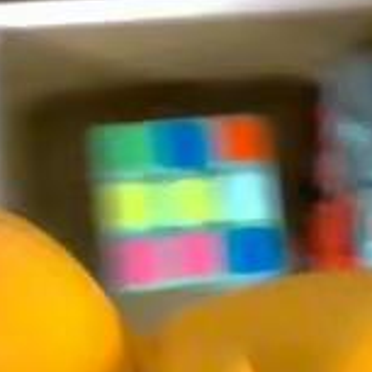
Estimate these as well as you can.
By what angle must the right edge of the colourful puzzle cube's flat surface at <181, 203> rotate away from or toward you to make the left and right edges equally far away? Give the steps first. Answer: Normal (right, down, forward): [0.06, -0.18, -0.98]
Result: turn it toward me by 3 degrees
